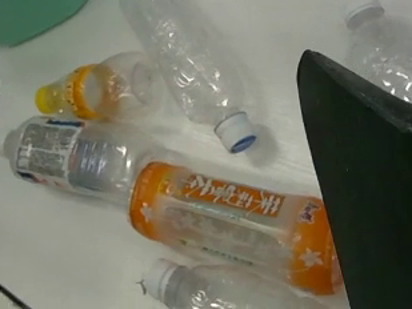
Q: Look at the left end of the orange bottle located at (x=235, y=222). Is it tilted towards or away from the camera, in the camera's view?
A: Away from the camera.
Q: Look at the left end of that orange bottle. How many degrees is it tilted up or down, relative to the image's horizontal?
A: Up by 19°.
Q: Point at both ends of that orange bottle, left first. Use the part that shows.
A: (x=134, y=188) and (x=345, y=259)
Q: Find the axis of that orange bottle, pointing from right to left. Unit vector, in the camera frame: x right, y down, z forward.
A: [-0.85, -0.21, 0.49]
